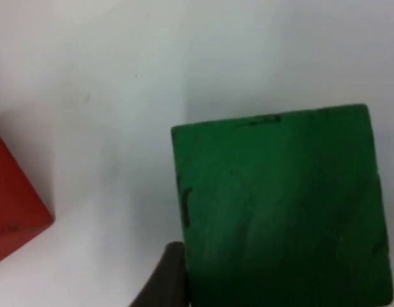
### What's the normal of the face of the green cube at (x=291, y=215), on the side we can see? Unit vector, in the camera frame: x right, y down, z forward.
x=-0.06, y=-0.09, z=-0.99

